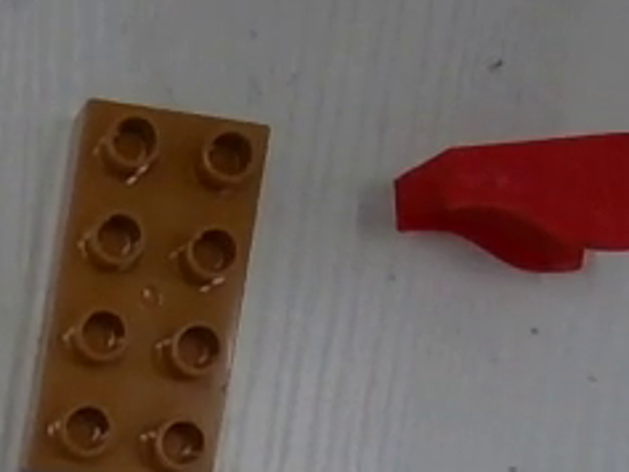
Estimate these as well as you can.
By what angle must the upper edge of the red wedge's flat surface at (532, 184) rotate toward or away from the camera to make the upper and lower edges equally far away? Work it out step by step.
Normal (right, down, forward): x=0.41, y=-0.24, z=-0.88
Result: turn it 17° toward the camera
